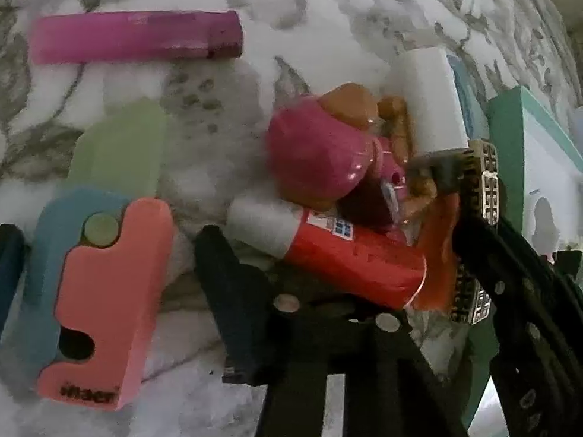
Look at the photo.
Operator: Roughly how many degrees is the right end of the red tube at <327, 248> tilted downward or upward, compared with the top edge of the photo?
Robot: Downward by 23°
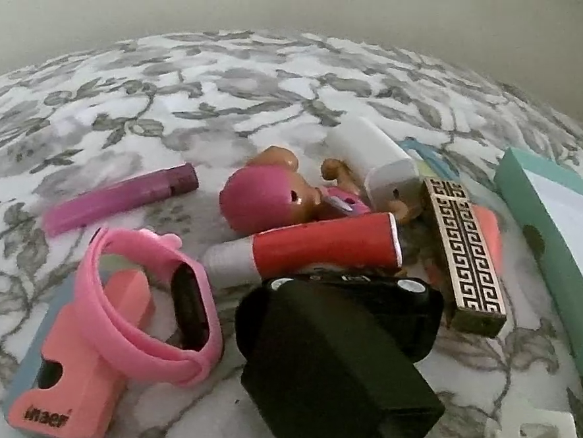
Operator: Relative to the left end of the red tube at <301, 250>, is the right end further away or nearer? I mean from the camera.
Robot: Nearer
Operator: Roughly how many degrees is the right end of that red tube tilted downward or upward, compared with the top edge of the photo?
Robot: Upward by 11°
